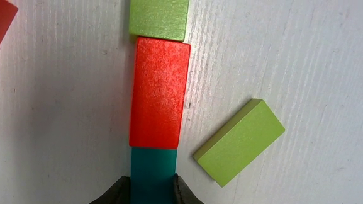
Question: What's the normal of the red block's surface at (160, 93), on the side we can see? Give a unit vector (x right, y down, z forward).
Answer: [0.18, 0.09, -0.98]

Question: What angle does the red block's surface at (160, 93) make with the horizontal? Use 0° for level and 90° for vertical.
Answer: 1°

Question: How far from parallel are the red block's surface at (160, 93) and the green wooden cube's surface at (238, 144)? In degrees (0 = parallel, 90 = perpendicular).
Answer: 2°

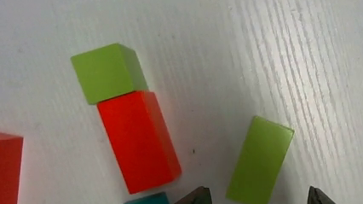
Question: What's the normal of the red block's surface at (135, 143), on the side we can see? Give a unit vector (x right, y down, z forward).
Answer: [-0.21, 0.00, -0.98]

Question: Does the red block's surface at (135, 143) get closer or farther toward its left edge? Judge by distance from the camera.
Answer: Farther

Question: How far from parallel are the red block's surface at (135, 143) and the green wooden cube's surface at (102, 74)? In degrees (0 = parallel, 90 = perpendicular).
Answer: 1°

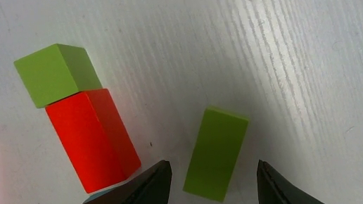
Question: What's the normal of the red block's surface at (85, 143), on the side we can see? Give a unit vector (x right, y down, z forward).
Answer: [-0.19, 0.10, -0.98]

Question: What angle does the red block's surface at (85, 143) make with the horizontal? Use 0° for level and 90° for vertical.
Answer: 1°

